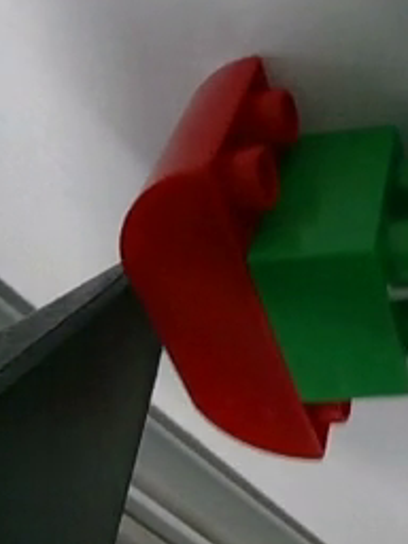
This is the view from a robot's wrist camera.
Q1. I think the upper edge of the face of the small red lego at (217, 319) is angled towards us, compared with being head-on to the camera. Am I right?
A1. Yes

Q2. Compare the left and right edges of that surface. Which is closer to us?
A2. Right

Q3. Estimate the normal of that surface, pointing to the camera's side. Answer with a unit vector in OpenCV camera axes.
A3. [-0.24, 0.67, -0.70]

